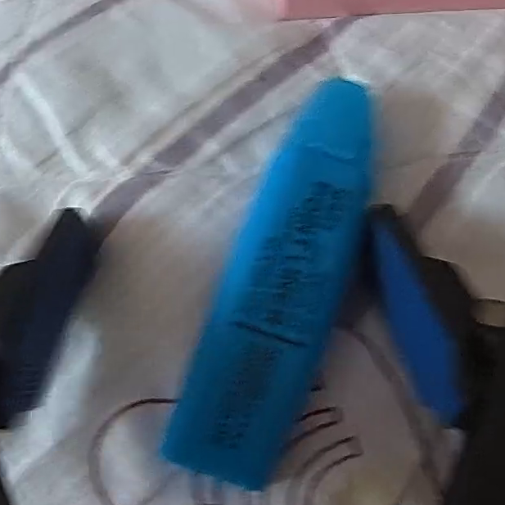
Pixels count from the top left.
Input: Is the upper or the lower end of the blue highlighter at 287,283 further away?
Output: the upper end
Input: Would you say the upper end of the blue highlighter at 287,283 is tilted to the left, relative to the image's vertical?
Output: no
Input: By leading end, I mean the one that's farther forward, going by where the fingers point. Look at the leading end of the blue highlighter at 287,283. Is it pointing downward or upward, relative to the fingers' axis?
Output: upward
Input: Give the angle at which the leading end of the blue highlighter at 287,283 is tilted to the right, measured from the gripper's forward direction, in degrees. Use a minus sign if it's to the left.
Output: 26
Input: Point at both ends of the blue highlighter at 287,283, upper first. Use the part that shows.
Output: 352,81 and 207,476
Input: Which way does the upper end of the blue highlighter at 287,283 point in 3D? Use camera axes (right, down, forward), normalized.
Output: [0.34, -0.86, 0.39]
